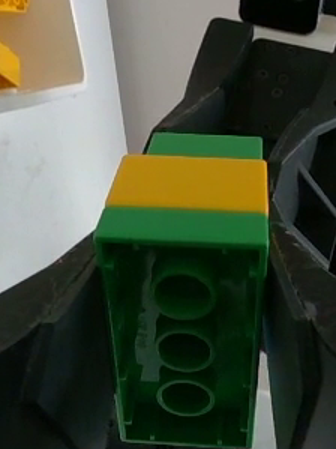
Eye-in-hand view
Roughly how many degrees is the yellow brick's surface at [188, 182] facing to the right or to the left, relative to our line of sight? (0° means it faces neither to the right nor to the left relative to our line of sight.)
Right by 1 degree.

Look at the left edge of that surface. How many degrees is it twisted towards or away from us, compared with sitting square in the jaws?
Towards by 3 degrees.

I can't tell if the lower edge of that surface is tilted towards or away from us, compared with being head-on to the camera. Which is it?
Towards.

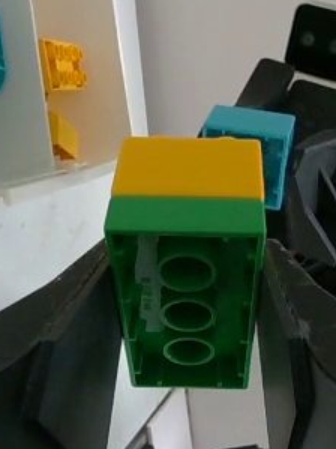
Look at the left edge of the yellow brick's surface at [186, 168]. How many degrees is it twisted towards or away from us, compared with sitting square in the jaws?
Towards by 1 degree.

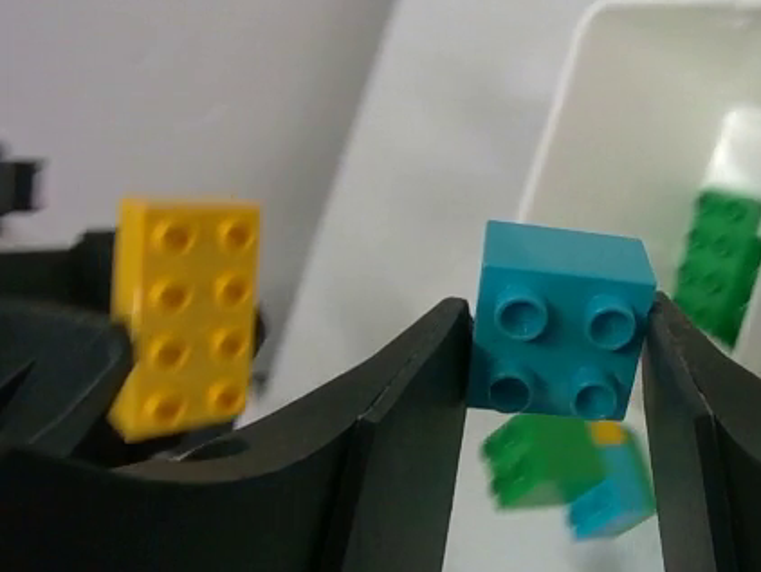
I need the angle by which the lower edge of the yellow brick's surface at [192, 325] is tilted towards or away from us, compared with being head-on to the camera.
Away by 18 degrees.

